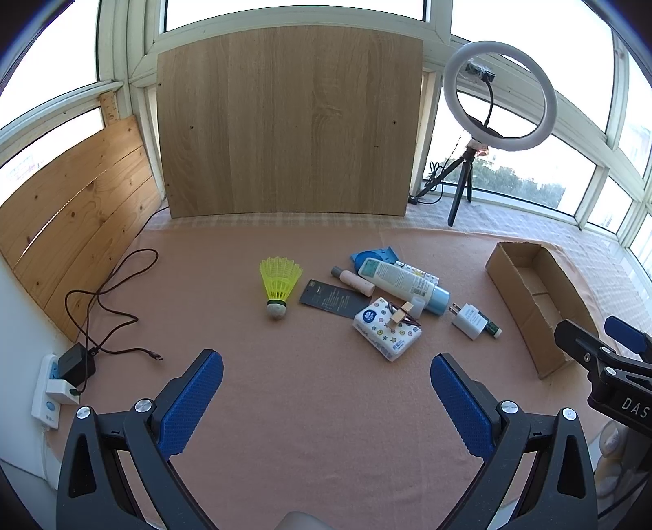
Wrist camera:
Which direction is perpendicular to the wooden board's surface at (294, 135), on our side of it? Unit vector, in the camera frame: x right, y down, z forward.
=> (0.03, 0.54, -0.84)
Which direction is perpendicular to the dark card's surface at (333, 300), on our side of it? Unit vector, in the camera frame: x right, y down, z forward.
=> (0.06, -0.73, -0.68)
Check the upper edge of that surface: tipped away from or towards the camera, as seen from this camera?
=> away
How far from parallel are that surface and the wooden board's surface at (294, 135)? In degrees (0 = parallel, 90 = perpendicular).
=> 79°
